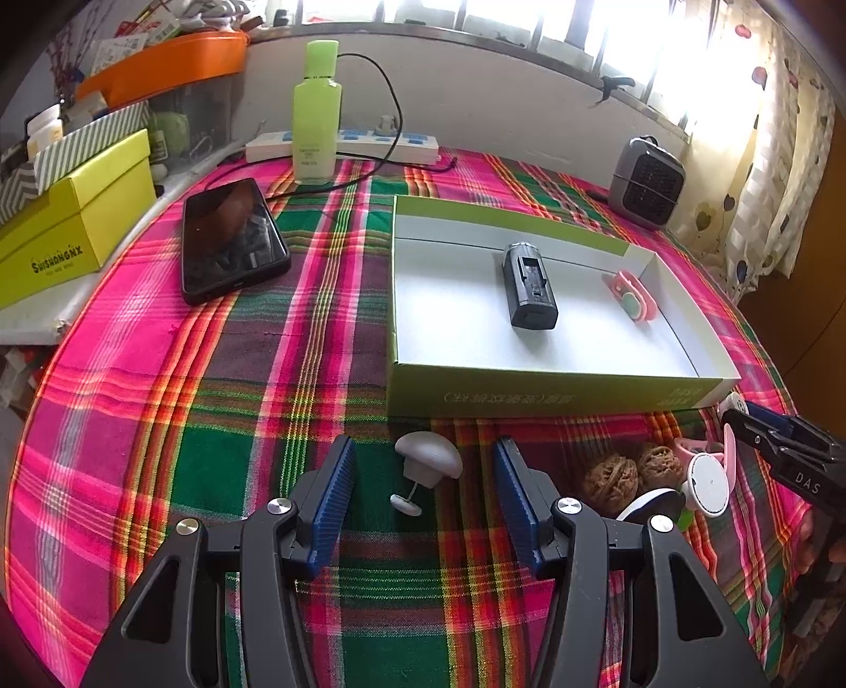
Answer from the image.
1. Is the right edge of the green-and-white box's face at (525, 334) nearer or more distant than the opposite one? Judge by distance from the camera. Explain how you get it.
Normal (right, down, forward): [0.15, -0.64, -0.75]
Result: More distant.
